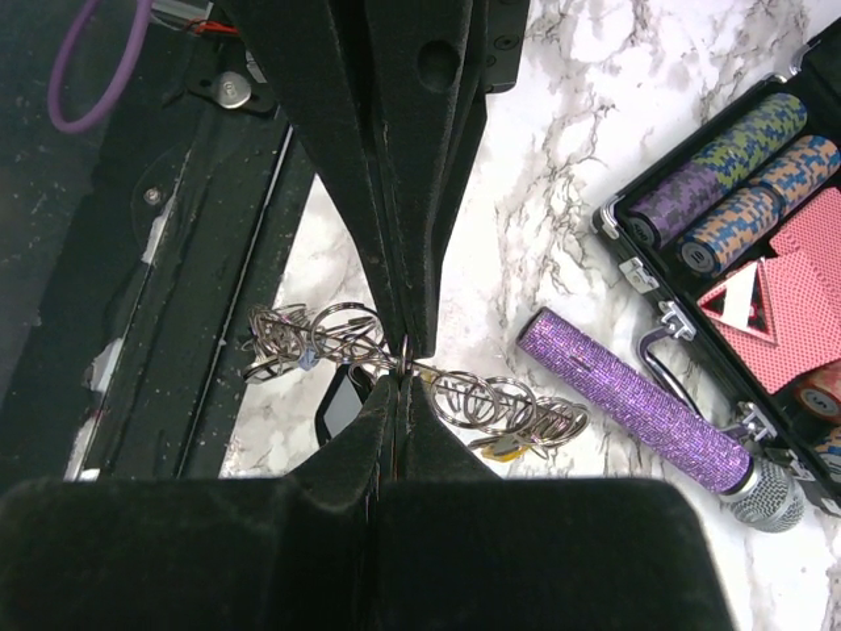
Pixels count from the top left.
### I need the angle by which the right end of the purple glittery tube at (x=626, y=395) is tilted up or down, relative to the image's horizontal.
36 deg down

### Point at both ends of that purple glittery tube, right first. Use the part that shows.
(x=743, y=479) and (x=527, y=324)

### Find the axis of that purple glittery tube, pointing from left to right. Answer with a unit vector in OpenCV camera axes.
[0.81, 0.58, -0.04]

